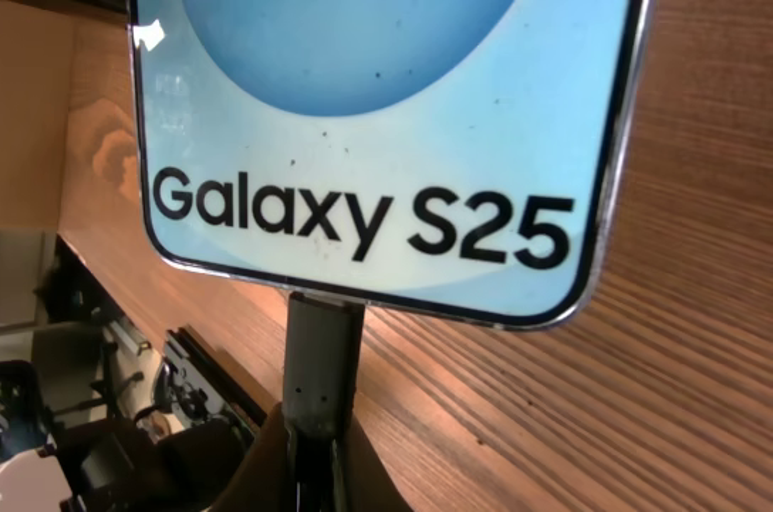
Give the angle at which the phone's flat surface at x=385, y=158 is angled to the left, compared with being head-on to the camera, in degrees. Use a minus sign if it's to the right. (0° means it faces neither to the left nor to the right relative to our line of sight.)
15
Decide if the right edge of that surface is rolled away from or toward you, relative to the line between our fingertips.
toward me
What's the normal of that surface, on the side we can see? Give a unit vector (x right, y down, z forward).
[-0.27, 0.23, -0.94]
